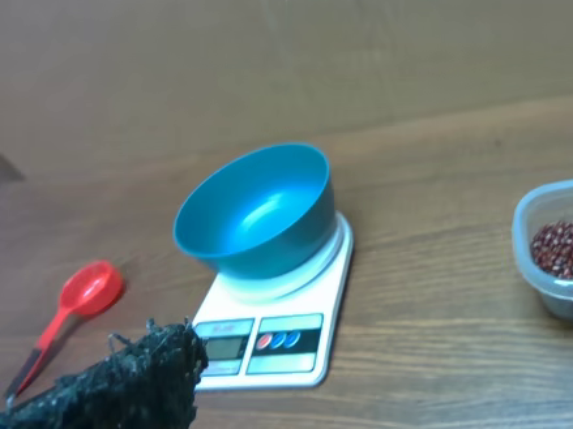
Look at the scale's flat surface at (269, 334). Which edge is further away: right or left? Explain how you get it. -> Normal (right, down, forward): x=-0.43, y=-0.64, z=-0.63
Result: Left
